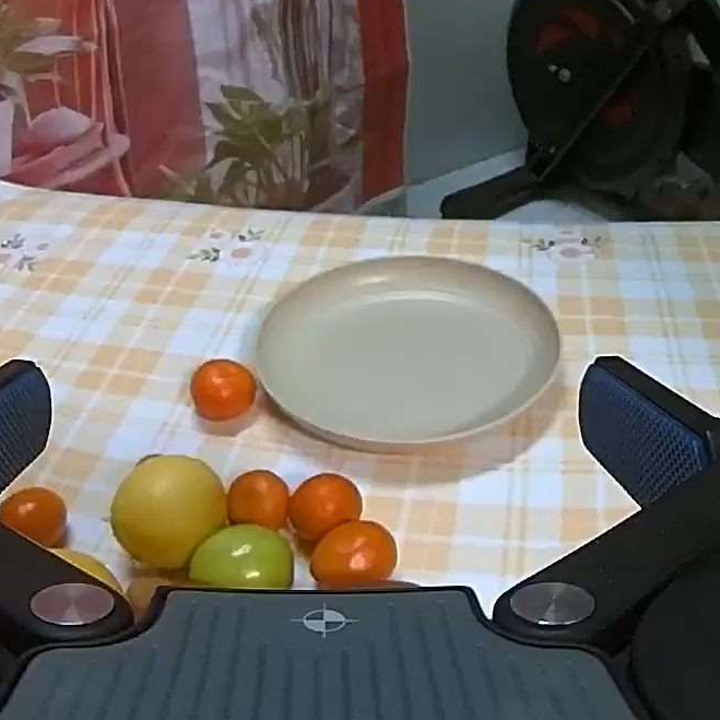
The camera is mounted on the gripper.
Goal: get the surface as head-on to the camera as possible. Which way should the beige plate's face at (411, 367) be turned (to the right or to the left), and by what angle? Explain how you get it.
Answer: Normal (right, down, forward): x=-0.04, y=-0.75, z=-0.66
Result: 0°.
